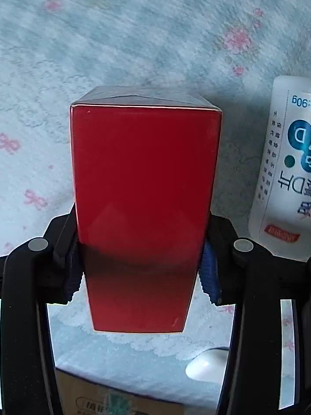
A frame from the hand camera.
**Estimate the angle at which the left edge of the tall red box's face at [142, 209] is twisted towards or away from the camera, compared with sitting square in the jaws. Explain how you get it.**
Normal (right, down, forward): [0.06, 0.51, -0.86]
Line between the fingertips: [1.00, -0.01, 0.06]
Result: 0°

